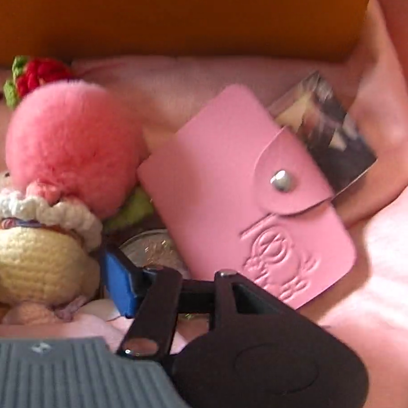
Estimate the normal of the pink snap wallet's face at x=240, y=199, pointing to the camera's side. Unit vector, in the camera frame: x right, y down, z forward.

(-0.28, 0.01, -0.96)

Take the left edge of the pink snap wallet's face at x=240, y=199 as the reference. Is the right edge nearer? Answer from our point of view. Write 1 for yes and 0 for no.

1

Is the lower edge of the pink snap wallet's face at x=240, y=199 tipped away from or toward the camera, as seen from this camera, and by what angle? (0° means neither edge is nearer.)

0 degrees

